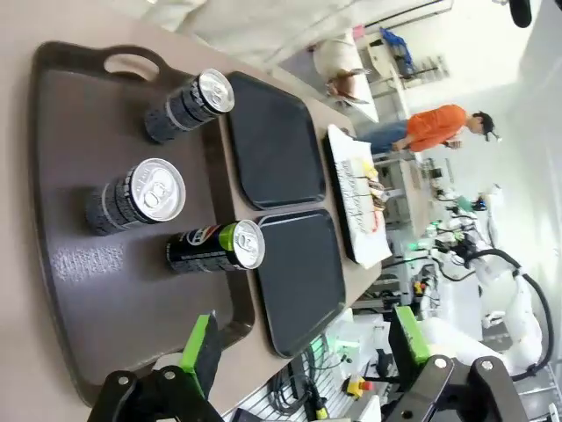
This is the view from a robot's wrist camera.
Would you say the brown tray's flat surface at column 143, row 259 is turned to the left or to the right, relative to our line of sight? To the right
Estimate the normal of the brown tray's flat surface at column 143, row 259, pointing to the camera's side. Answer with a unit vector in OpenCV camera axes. (0.83, -0.16, -0.54)
